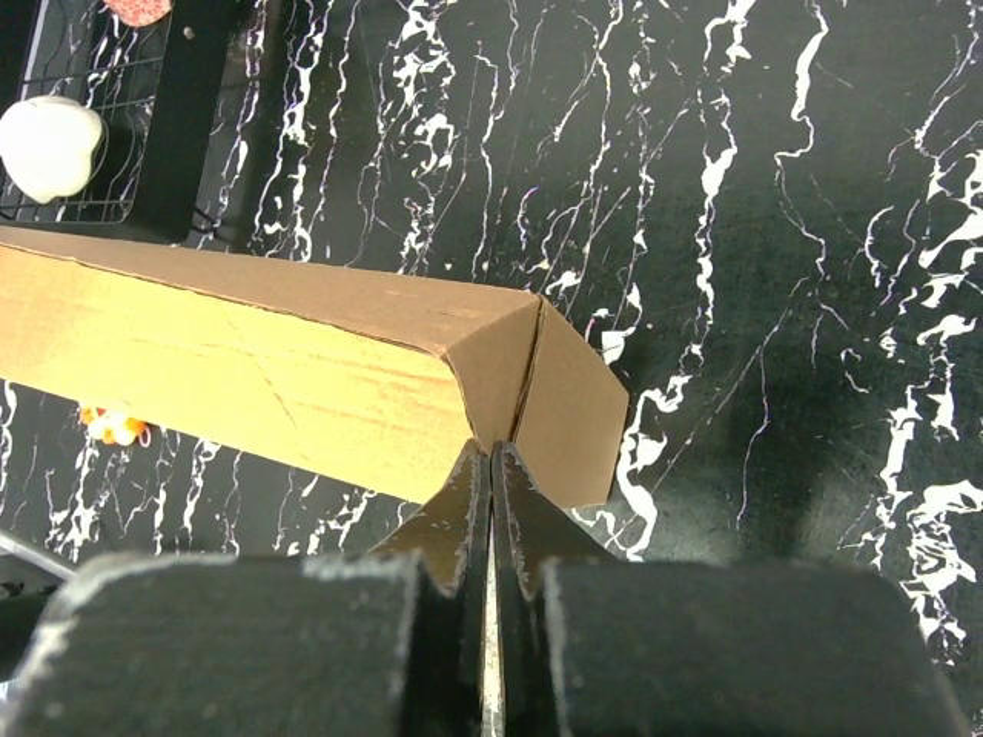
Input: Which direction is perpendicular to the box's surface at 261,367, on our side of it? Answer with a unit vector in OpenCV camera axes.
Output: [-0.43, 0.16, -0.89]
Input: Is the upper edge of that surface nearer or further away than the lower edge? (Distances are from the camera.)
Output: Nearer
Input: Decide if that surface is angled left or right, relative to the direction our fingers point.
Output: Left
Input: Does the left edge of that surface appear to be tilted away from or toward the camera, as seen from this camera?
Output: Away
